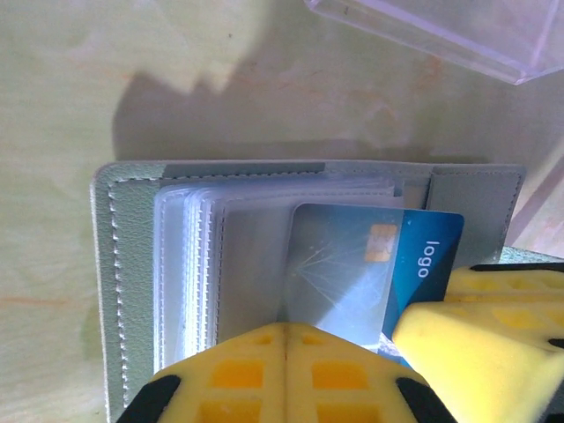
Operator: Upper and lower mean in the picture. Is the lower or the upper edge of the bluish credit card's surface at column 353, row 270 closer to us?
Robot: Upper
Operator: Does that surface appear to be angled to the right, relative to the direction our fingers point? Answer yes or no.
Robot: Yes
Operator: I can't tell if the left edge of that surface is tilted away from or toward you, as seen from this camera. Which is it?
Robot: Toward
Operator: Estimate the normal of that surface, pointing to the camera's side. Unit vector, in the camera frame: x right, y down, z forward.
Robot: [0.33, 0.26, -0.91]
